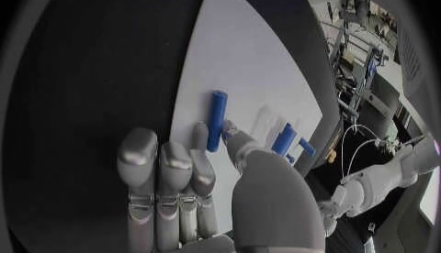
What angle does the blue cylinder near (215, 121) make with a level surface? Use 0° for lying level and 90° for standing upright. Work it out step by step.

Ends: upper (220, 91); lower (211, 151)
Axis, lower to upper (right, down, forward): [0.19, -0.91, -0.38]
Up: [0.46, 0.46, -0.76]
Result: 3°

